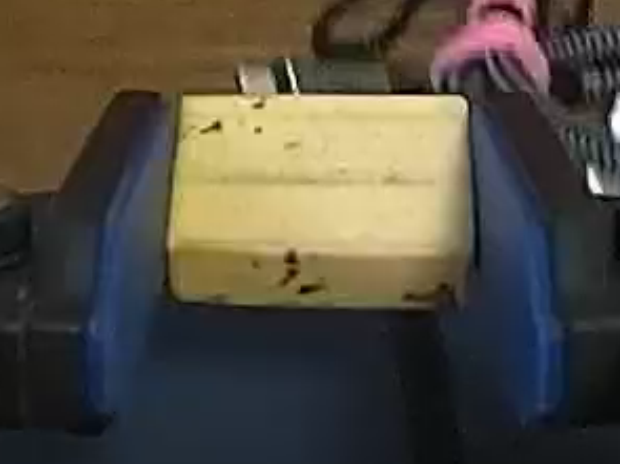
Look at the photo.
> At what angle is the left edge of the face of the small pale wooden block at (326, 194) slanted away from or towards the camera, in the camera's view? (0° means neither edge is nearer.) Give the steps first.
Normal (right, down, forward): x=-0.02, y=-0.58, z=-0.81
Result: 1 degree away.
